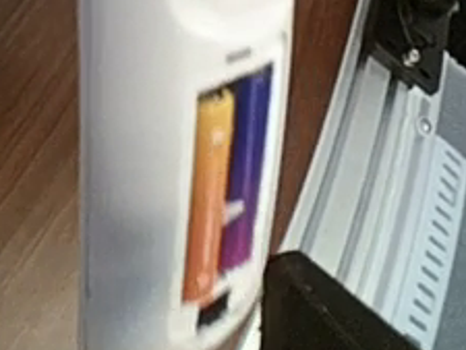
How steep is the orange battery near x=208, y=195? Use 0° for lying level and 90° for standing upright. 42 deg.
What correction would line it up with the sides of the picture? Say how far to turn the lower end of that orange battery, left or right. Turn it right by 5 deg.
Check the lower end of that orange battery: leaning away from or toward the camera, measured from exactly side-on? Away from the camera.
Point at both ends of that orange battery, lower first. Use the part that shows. x=197, y=302 and x=216, y=89
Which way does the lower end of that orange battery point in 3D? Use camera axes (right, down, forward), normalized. (-0.07, 0.85, 0.52)
